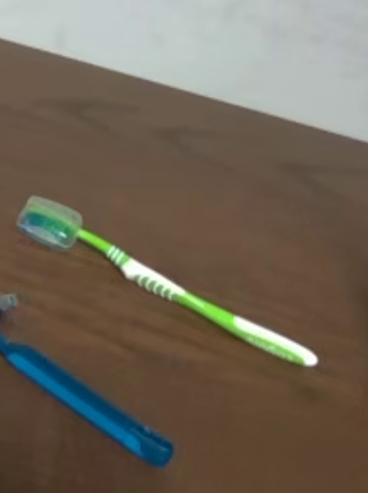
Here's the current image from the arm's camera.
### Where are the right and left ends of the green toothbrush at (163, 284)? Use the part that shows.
(313, 368) and (24, 206)

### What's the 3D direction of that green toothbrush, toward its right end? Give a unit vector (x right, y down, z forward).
x=0.88, y=0.47, z=-0.10

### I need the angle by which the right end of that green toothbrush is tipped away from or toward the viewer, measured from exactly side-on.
toward by 6 degrees

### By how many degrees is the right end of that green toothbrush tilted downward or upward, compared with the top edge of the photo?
down by 29 degrees

